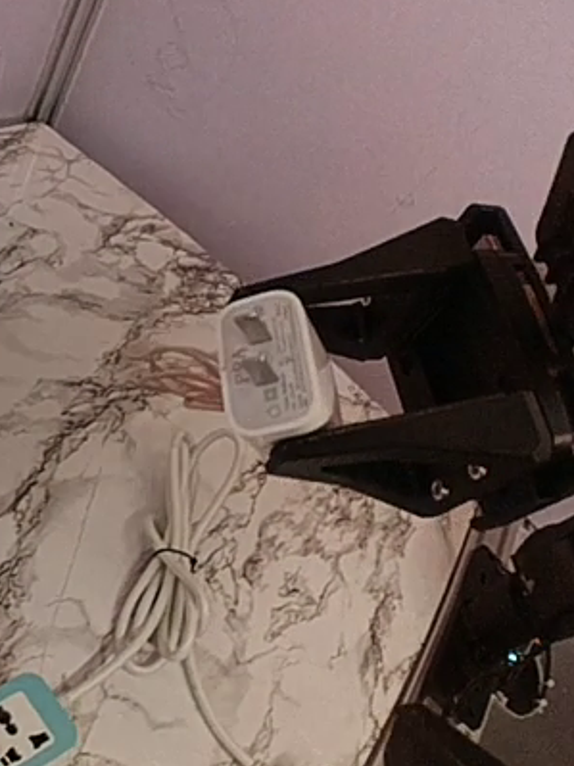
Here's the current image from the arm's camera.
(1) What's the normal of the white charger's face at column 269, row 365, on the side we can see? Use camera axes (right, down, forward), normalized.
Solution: [-0.25, -0.33, -0.91]
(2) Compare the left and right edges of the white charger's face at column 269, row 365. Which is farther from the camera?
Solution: the left edge
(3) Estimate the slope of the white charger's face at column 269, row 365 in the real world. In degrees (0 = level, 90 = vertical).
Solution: 53 degrees
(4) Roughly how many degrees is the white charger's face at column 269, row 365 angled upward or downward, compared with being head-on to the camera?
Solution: upward by 22 degrees
